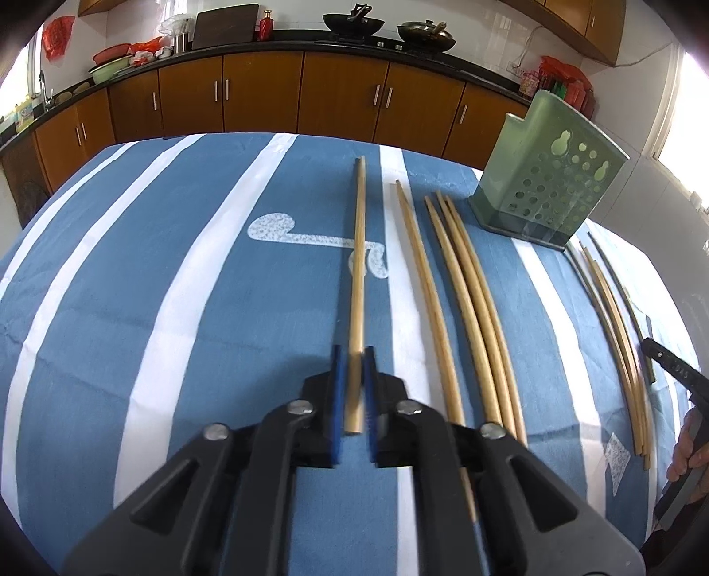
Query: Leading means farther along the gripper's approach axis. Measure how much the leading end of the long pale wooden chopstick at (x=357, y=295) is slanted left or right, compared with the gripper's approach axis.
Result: 3 degrees right.
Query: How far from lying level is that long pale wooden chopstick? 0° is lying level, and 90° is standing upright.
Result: 0 degrees.
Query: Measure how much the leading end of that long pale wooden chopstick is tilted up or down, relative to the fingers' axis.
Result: 36 degrees up.
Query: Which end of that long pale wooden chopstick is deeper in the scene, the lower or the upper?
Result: Upper.
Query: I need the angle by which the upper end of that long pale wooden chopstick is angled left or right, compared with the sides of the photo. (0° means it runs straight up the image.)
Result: 2 degrees right.
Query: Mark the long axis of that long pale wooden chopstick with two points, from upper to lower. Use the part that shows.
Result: (x=362, y=156) and (x=352, y=433)
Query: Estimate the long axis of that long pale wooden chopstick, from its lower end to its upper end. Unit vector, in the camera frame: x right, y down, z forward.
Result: [0.04, -0.77, 0.63]
